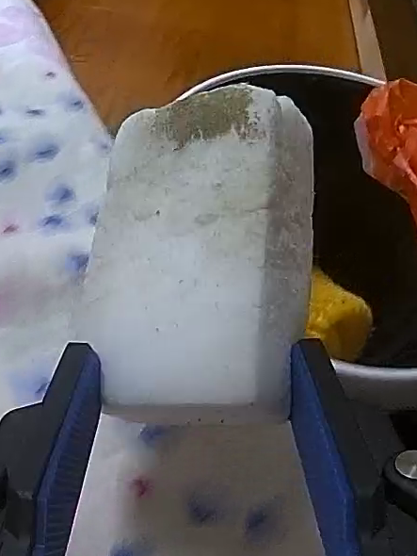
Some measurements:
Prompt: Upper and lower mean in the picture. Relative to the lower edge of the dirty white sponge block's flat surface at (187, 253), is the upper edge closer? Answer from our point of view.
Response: no

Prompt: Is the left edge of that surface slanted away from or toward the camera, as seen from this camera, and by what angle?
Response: away by 22 degrees

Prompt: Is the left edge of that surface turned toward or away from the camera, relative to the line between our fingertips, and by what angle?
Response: away by 20 degrees

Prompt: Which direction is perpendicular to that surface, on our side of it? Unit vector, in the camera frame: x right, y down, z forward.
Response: x=-0.31, y=-0.37, z=-0.87

